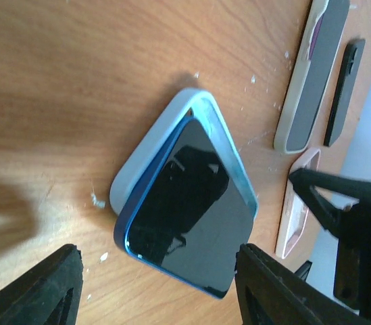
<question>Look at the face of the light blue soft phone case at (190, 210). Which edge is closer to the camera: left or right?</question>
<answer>The left edge.</answer>
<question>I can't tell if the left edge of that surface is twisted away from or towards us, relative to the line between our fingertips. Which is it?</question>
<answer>Towards us.</answer>
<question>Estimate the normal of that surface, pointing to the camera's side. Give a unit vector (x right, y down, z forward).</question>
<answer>[0.80, 0.17, -0.57]</answer>
